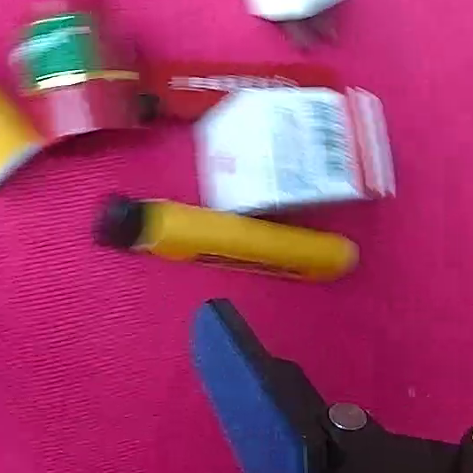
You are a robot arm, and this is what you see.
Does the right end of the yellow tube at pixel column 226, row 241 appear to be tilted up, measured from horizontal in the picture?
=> No
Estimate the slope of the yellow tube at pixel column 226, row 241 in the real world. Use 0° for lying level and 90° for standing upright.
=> 3°
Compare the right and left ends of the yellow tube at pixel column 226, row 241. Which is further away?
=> Right
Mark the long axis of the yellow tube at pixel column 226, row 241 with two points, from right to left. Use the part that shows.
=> column 357, row 264 and column 95, row 216
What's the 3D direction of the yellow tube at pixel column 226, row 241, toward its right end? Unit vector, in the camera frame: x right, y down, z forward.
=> [0.85, 0.16, 0.49]
